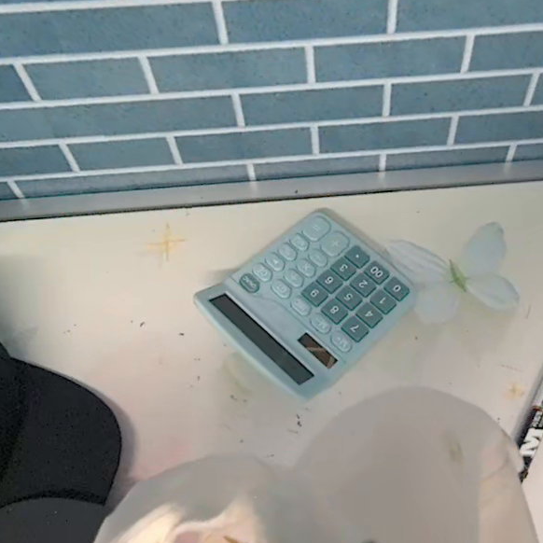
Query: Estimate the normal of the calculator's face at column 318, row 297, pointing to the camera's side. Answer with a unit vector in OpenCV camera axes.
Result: (0.02, -0.59, -0.81)
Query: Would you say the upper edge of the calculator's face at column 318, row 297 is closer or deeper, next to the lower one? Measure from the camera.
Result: deeper
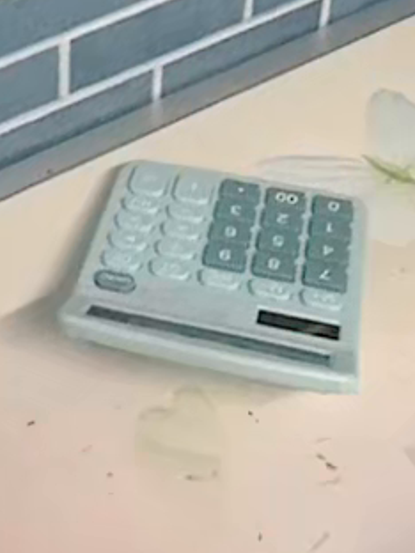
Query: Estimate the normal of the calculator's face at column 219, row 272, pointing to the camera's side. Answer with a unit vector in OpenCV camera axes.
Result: (0.10, -0.79, -0.61)
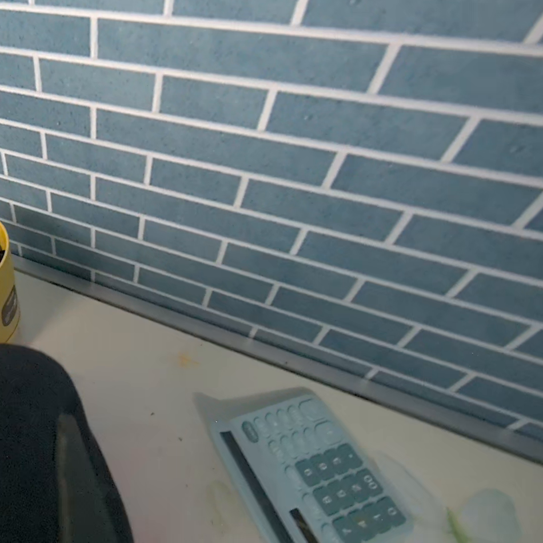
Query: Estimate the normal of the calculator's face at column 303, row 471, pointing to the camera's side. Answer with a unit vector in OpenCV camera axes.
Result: (0.40, -0.66, -0.63)
